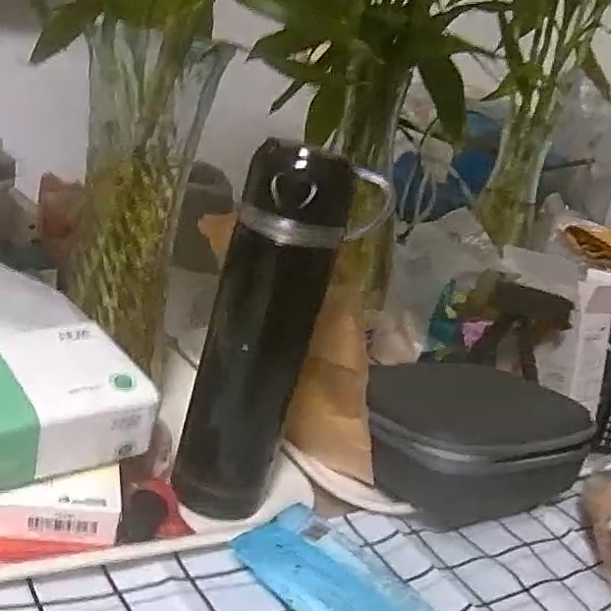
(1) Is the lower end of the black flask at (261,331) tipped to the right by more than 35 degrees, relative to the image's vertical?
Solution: no
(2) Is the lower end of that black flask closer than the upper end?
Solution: no
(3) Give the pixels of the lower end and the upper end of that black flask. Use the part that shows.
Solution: (207,515) and (312,146)
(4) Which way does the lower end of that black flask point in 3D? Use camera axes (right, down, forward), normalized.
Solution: x=-0.28, y=0.92, z=0.28
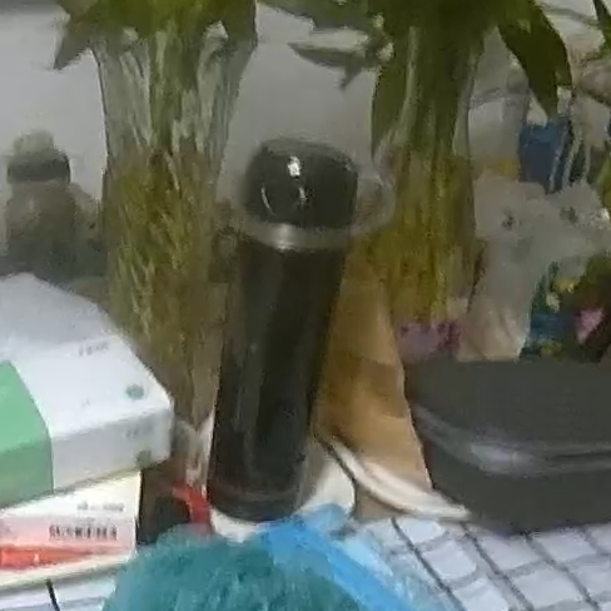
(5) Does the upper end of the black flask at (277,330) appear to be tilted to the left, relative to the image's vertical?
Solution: no
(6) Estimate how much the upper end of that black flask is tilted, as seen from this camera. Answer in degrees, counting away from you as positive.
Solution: -23
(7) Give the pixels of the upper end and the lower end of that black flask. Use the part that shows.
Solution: (309,143) and (246,519)
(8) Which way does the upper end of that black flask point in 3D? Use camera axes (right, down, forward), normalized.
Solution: x=0.17, y=-0.92, z=-0.34
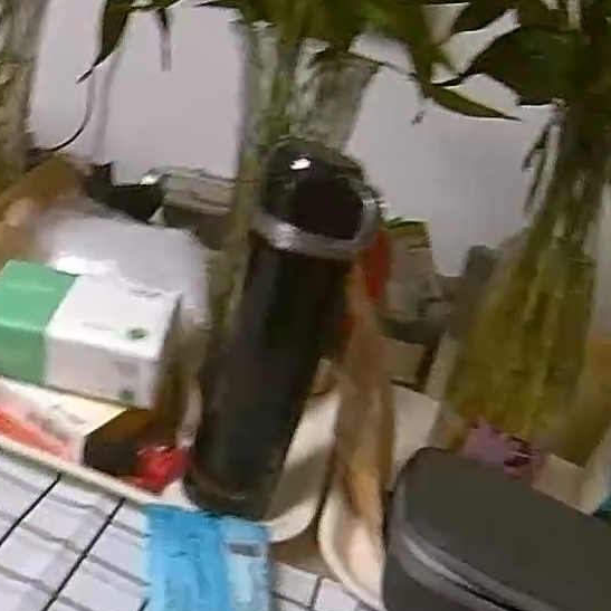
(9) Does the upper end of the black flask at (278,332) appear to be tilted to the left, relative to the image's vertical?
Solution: no
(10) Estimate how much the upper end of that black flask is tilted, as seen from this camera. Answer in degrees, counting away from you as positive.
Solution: -25
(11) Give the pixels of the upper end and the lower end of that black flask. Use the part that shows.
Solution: (334,150) and (209,510)
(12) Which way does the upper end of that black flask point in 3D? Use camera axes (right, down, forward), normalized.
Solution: x=0.34, y=-0.87, z=-0.36
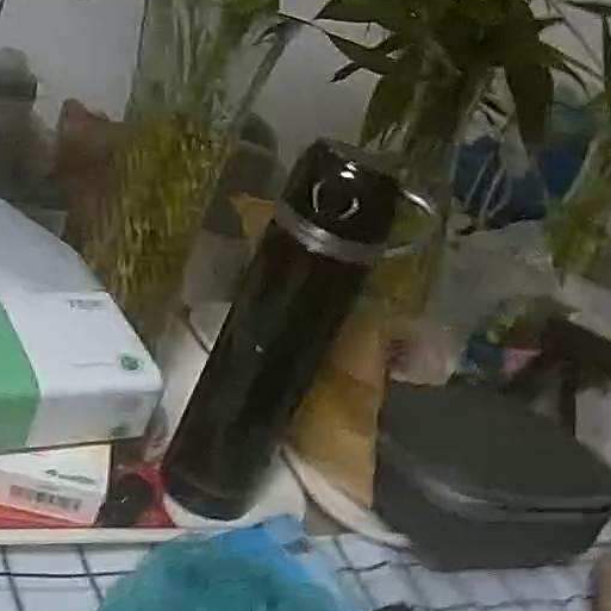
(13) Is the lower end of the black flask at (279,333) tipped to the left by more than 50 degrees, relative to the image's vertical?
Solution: no
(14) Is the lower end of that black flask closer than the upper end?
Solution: no
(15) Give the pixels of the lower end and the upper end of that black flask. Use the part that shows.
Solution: (192,513) and (363,154)
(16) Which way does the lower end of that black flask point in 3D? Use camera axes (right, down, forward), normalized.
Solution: x=-0.41, y=0.85, z=0.33
